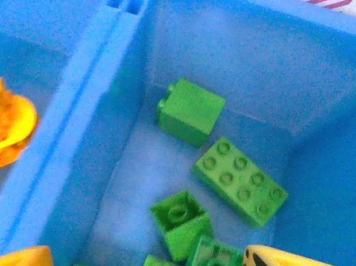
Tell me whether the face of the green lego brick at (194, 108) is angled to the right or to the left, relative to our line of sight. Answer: right
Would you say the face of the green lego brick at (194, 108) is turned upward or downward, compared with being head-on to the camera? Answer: up
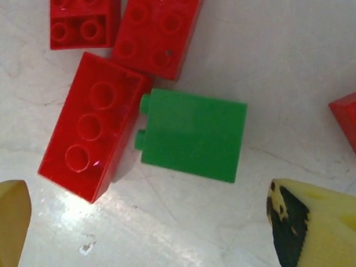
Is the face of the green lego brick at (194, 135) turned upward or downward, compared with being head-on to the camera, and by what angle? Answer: 9° down
